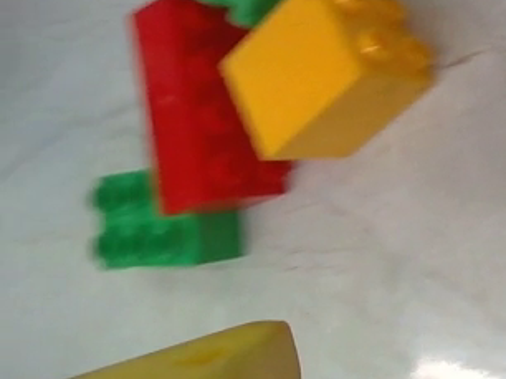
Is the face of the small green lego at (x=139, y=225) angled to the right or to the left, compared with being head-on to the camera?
to the left
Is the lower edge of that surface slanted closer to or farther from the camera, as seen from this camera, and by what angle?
0 deg
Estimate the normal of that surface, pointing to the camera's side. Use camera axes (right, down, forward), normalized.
[-0.73, -0.03, -0.69]
